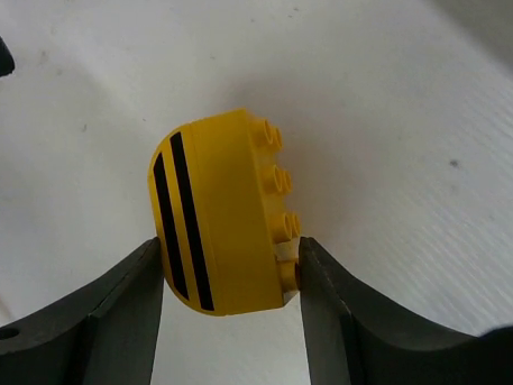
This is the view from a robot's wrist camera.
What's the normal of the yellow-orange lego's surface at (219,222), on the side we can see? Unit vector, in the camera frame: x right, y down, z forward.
x=-0.22, y=-0.06, z=-0.97
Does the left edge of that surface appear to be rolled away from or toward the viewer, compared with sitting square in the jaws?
away from the viewer
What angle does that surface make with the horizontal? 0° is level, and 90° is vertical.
12°
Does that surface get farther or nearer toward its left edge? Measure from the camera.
farther
